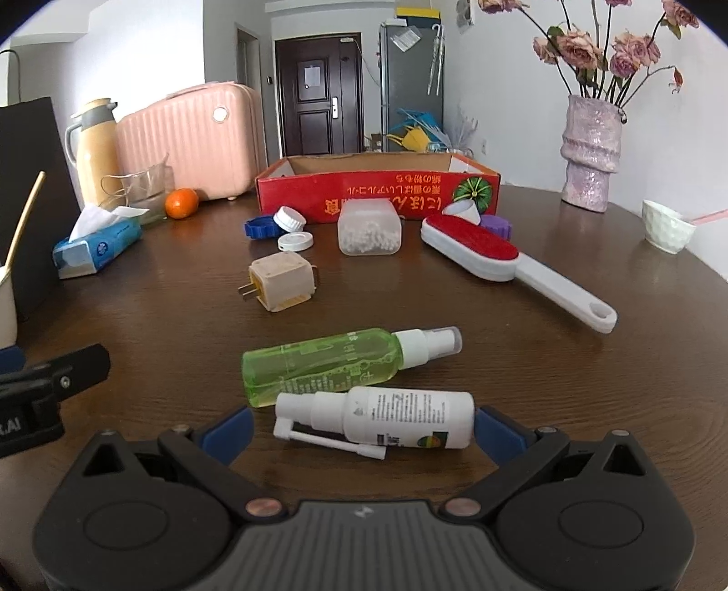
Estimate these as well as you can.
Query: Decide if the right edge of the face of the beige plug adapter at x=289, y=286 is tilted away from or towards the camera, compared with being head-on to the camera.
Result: away
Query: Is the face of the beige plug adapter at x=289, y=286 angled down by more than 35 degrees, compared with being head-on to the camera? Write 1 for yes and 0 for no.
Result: 0
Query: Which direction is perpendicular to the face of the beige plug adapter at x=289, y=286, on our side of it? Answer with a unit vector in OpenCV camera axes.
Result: x=0.56, y=0.40, z=-0.73
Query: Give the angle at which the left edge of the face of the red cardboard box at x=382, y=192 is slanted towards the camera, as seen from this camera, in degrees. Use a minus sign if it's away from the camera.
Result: 6
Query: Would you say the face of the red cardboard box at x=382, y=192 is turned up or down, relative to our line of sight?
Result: down
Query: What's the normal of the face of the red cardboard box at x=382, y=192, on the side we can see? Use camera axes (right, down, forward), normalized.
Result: x=0.06, y=0.55, z=-0.84
